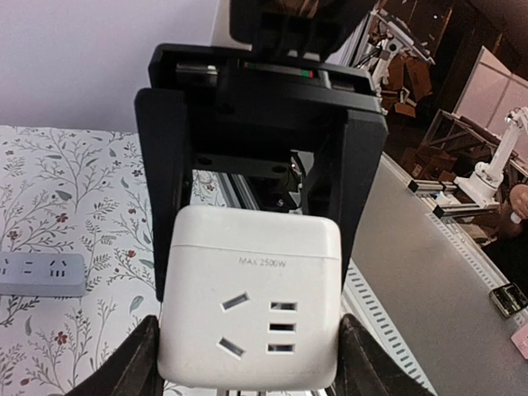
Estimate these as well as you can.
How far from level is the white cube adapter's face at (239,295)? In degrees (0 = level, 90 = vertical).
34 degrees
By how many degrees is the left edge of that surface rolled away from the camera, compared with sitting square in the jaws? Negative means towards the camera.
-6
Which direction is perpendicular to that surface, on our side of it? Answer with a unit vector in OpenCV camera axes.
[0.15, -0.33, -0.93]
